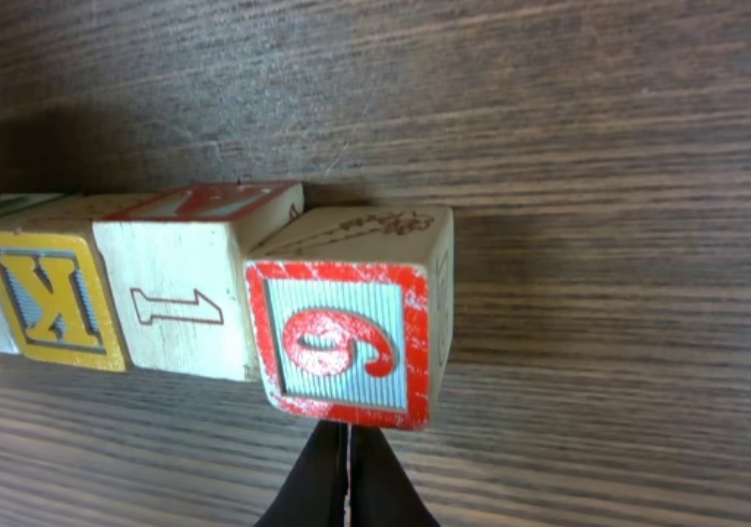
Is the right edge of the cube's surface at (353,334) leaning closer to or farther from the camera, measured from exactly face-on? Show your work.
Normal (right, down, forward): (-0.25, 0.38, -0.89)
Result: closer

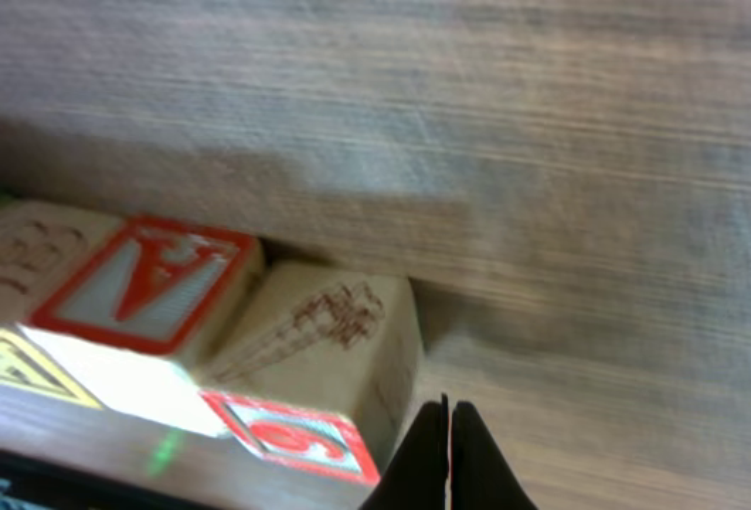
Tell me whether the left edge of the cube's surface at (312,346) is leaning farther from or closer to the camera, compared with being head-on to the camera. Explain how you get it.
Normal (right, down, forward): (-0.12, -0.66, -0.74)
Result: farther

